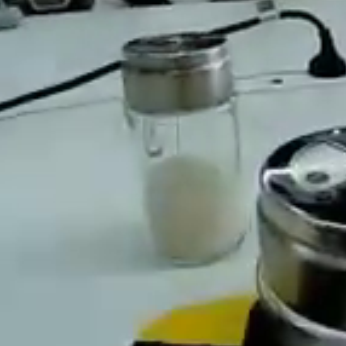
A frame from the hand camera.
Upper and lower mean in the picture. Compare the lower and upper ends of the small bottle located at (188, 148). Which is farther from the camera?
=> Lower
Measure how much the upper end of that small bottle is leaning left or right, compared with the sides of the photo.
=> Left by 9°
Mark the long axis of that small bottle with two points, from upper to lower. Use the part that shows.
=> (173, 34) and (209, 262)
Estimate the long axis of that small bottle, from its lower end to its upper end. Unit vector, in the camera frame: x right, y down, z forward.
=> (-0.15, -0.90, -0.41)
